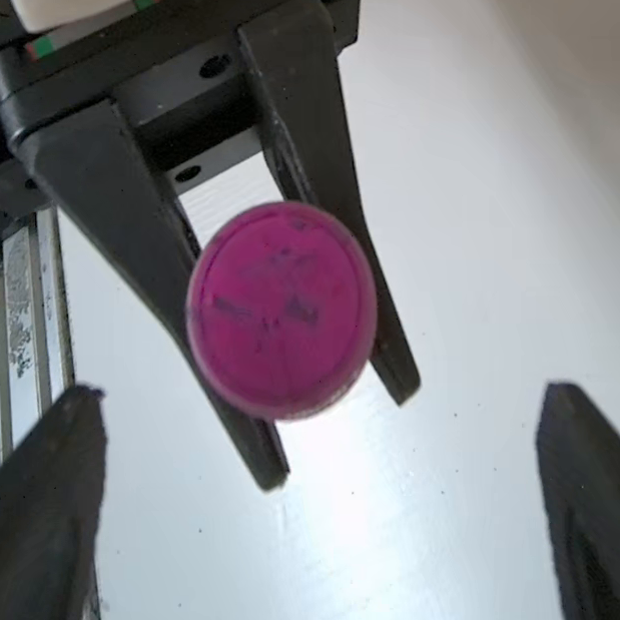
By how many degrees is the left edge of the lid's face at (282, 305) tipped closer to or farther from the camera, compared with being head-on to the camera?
7° farther from the camera
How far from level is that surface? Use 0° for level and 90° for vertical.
25°
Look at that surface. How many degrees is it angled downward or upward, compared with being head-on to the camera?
4° downward
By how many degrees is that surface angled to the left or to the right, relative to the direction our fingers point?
6° to the left
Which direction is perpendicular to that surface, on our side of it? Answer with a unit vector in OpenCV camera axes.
[-0.08, 0.07, -0.99]
